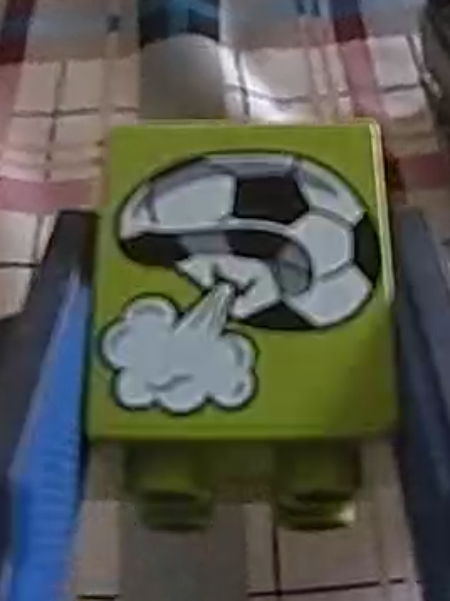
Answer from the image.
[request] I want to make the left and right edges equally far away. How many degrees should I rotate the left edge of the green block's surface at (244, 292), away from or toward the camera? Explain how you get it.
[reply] Normal (right, down, forward): x=-0.02, y=-0.39, z=-0.92
Result: Turn it 1 degree toward the camera
